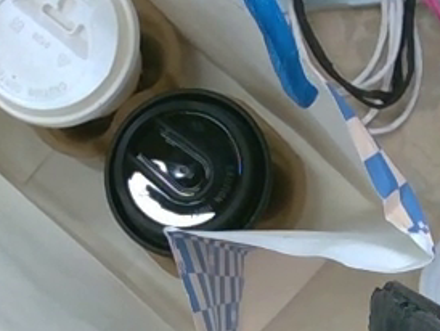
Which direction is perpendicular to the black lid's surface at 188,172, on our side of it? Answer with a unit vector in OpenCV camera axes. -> [-0.04, -0.33, -0.94]
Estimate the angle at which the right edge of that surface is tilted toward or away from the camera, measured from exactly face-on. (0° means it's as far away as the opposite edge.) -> Toward by 5°
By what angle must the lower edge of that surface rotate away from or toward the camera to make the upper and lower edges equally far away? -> Turn it away from the camera by 18°
